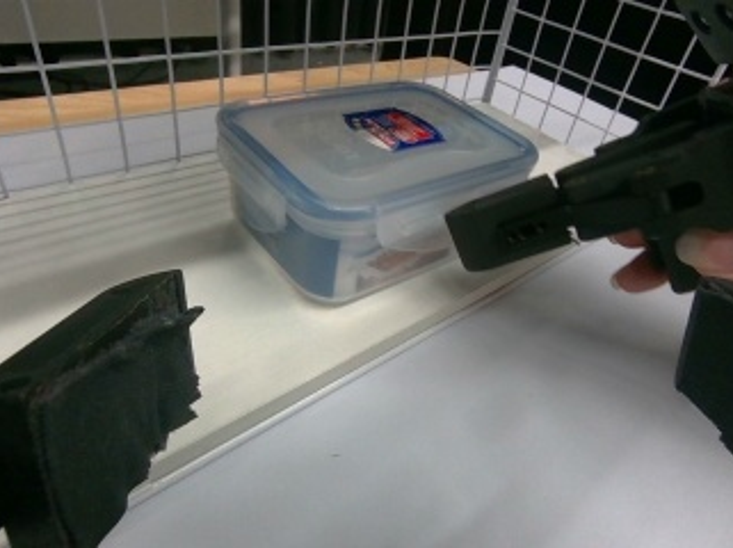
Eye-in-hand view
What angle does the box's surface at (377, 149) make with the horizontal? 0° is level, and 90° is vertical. 2°
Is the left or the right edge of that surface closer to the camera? left
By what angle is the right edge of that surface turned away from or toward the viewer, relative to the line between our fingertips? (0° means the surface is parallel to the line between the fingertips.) 9° away
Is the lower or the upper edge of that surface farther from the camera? upper
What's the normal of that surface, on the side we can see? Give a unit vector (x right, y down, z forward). x=0.13, y=-0.73, z=-0.67
